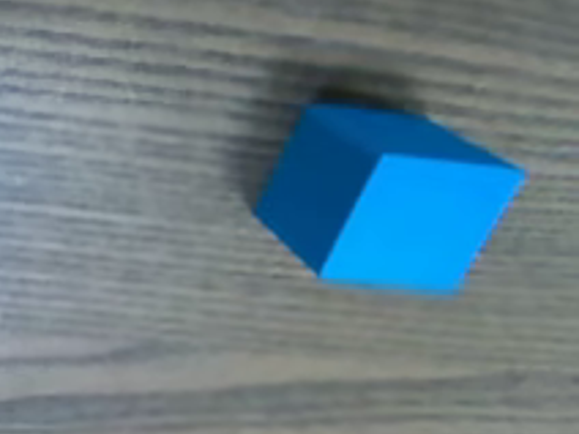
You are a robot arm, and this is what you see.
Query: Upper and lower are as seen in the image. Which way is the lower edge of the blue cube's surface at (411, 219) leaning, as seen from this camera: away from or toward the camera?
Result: Away from the camera
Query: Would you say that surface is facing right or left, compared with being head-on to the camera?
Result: Right
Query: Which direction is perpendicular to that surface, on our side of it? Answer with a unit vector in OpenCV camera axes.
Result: x=0.42, y=0.45, z=-0.79
